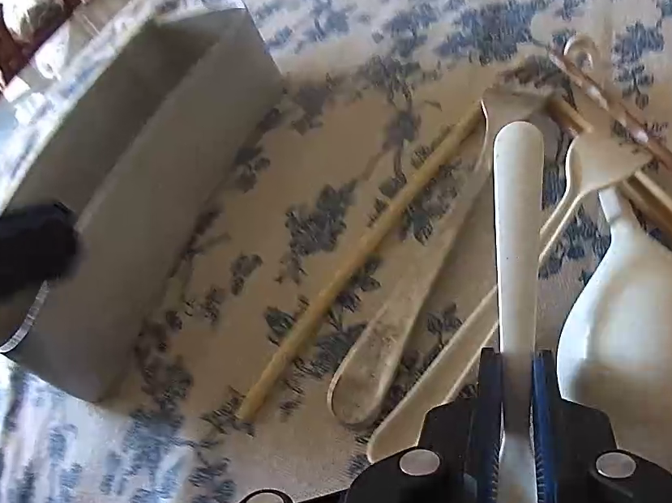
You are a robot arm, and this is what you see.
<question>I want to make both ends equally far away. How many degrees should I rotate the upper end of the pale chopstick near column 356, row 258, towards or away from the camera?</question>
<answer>turn it 13 deg towards the camera</answer>
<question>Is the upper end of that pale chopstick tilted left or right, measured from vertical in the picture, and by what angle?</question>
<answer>38 deg right</answer>
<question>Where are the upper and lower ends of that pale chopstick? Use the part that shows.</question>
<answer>column 484, row 104 and column 239, row 420</answer>
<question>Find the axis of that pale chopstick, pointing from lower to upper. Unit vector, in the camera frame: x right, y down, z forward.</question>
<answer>[0.62, -0.76, 0.18]</answer>
